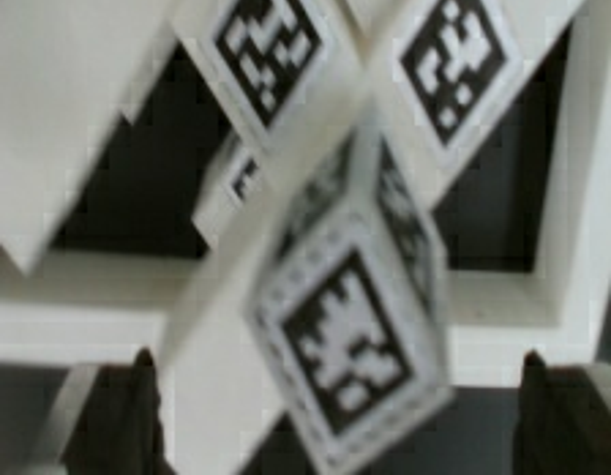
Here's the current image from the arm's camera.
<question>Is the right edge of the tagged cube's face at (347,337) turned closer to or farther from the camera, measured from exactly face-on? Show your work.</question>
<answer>Normal (right, down, forward): (-0.21, 0.47, -0.86)
Result: closer</answer>
